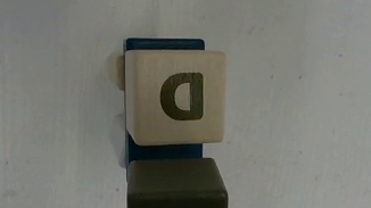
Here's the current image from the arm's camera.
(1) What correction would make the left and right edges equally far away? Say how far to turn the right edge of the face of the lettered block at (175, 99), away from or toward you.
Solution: turn it 8 deg toward me
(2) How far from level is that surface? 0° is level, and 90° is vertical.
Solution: 4 deg
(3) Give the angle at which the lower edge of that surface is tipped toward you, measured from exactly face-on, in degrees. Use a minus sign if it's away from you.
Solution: -4
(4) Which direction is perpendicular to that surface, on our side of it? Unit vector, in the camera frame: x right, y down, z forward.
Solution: (0.16, 0.08, -0.98)
